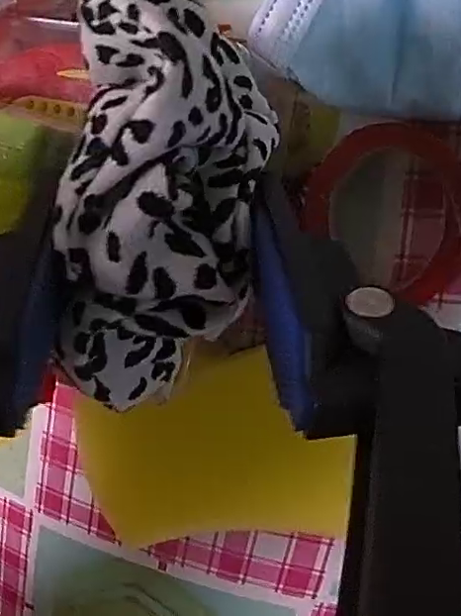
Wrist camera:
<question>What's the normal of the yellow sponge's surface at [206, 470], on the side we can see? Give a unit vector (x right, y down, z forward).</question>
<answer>(-0.34, 0.19, -0.92)</answer>
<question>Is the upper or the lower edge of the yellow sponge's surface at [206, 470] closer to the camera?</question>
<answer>the upper edge</answer>
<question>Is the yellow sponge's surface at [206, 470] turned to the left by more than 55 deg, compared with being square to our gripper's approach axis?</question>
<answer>no</answer>
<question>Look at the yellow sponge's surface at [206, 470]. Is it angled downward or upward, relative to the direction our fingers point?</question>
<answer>upward</answer>
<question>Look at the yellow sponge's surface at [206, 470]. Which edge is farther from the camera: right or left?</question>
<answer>the left edge</answer>
